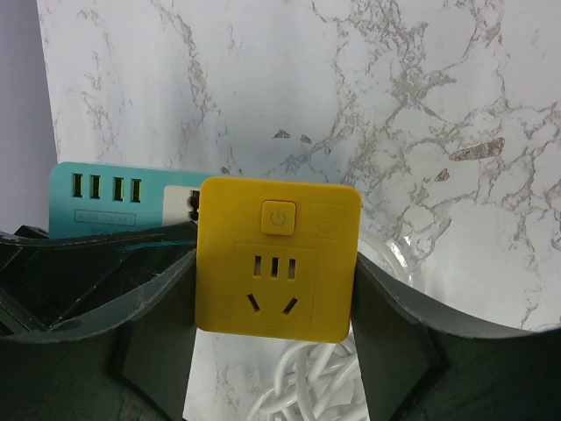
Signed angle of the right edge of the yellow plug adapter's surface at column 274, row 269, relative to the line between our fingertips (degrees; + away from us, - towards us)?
-3
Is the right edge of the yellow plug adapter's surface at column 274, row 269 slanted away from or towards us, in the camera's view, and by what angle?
4 deg towards us
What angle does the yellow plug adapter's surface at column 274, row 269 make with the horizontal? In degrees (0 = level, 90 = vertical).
32 deg
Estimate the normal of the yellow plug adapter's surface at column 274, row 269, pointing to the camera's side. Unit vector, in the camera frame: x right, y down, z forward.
x=-0.05, y=0.03, z=-1.00
